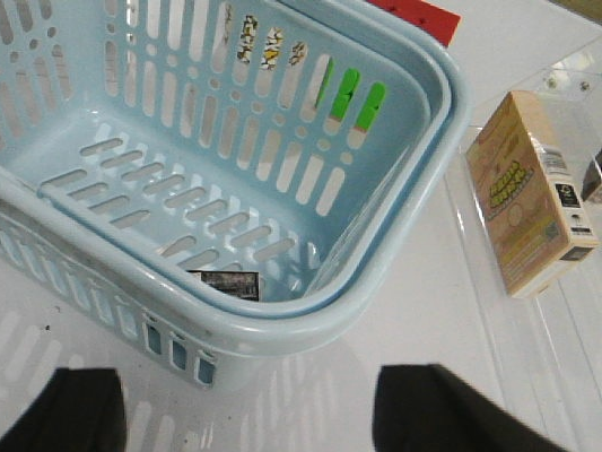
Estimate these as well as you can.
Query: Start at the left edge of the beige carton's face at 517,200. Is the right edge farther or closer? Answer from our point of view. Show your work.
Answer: Normal (right, down, forward): (-0.97, -0.07, -0.24)
Result: Closer
